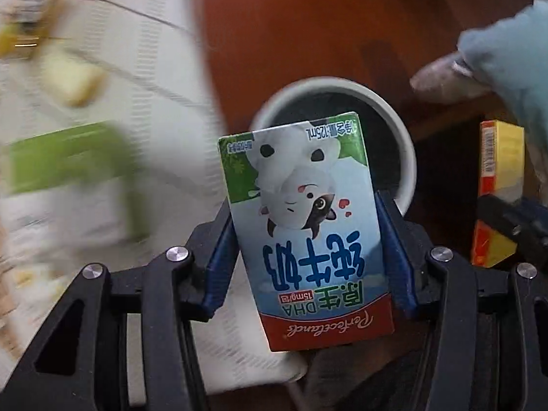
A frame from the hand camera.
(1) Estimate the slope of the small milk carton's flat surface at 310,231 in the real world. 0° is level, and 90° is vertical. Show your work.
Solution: Normal (right, down, forward): x=-0.11, y=0.14, z=-0.98
Up: x=0.13, y=0.02, z=-0.99
Result: 15°.
